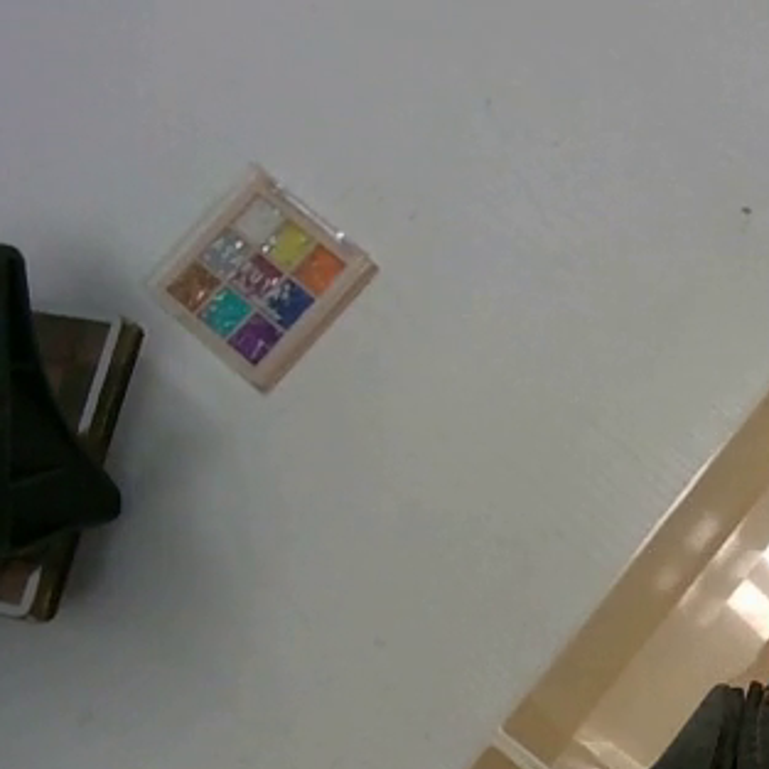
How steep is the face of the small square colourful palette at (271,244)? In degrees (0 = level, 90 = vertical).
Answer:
1°
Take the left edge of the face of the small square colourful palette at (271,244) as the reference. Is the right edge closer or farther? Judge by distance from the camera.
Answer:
closer
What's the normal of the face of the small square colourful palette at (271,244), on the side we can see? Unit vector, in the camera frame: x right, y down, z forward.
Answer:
[-0.45, -0.39, -0.81]
